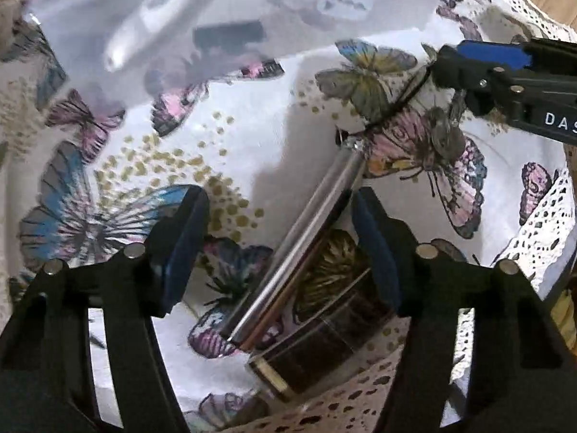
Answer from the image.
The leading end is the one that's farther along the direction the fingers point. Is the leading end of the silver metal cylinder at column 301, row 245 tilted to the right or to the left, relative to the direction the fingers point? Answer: Right
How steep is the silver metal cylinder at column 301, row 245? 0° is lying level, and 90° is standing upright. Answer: 1°
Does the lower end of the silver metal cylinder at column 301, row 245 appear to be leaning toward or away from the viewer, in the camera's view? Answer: Toward
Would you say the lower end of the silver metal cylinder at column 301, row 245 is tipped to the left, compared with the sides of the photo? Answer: Yes
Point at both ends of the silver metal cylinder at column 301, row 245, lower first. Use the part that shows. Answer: column 232, row 343 and column 362, row 139
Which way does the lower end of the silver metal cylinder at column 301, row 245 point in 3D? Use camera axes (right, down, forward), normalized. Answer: (-0.52, 0.80, -0.32)
